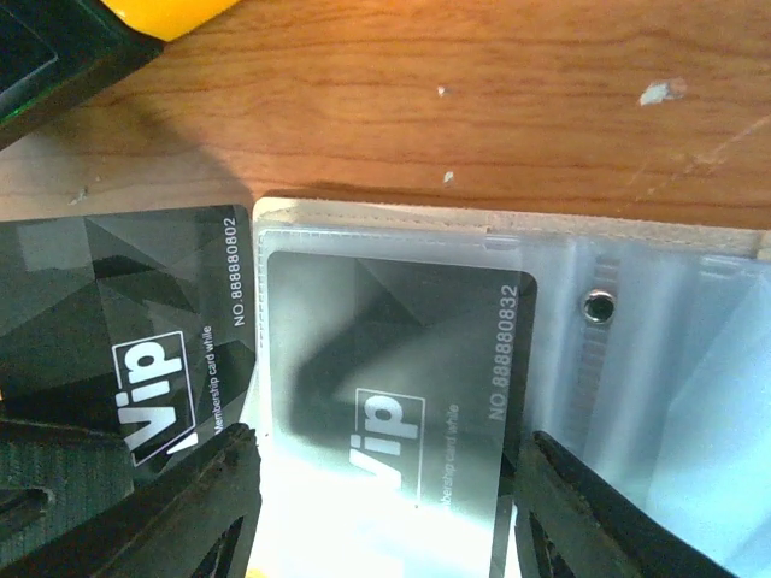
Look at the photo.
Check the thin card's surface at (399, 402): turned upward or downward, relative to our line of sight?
Downward.
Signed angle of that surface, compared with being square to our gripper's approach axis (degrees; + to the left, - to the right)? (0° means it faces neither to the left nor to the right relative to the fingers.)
18
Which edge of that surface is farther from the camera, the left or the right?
The left edge.
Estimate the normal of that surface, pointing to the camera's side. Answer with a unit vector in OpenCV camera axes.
(-0.31, 0.22, -0.93)
